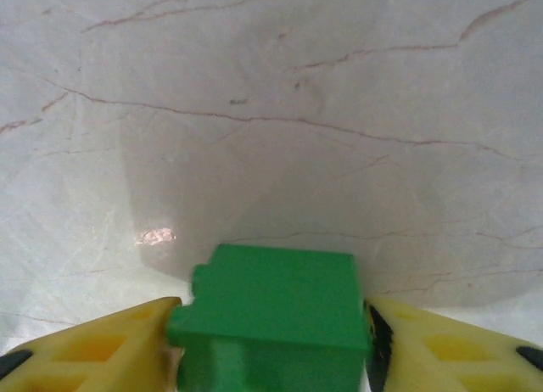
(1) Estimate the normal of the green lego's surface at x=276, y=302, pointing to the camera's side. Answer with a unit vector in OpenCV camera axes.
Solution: [-0.01, -0.88, -0.47]
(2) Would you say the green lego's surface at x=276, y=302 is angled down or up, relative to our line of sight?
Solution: Up
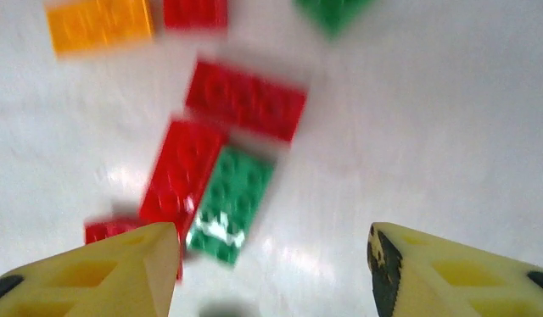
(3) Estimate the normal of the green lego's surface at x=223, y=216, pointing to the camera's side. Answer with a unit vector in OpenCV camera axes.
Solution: [-0.11, 0.22, -0.97]
